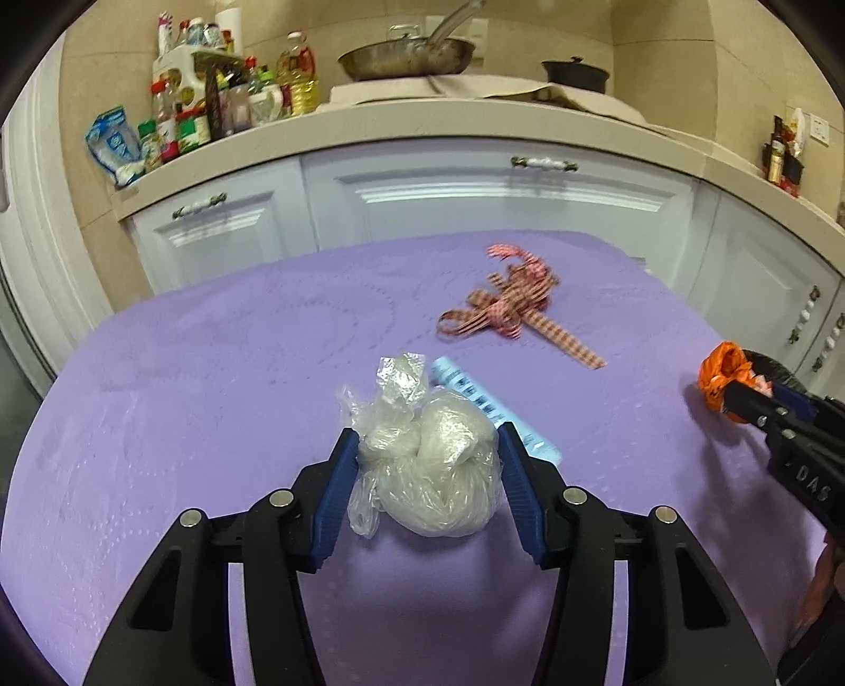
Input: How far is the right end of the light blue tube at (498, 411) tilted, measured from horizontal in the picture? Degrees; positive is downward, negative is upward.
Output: 39
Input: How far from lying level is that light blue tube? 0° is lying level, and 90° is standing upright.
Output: 8°.
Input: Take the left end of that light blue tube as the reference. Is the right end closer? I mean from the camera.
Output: Yes.
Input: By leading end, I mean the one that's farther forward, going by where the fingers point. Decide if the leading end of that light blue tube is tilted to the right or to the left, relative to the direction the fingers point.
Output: To the left.
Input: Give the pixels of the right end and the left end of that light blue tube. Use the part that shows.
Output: (560, 462) and (434, 360)
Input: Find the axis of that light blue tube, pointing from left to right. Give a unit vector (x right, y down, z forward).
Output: x=0.69, y=0.55, z=-0.47
